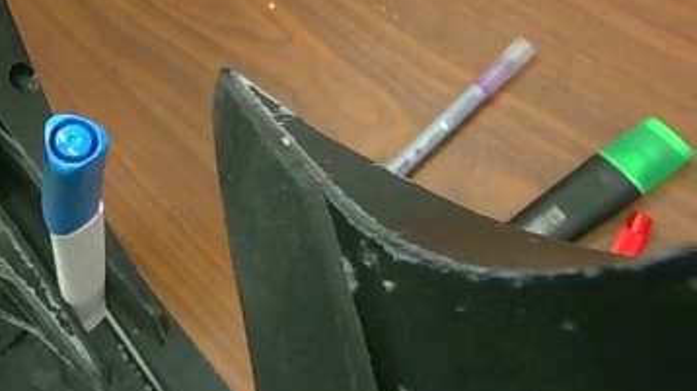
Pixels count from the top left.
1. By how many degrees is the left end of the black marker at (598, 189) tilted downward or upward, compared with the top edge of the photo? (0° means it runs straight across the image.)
34 degrees down
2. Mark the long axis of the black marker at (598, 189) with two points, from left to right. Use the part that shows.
(525, 238) and (676, 136)
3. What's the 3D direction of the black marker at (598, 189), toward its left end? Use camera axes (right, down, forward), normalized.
[-0.80, 0.59, 0.04]
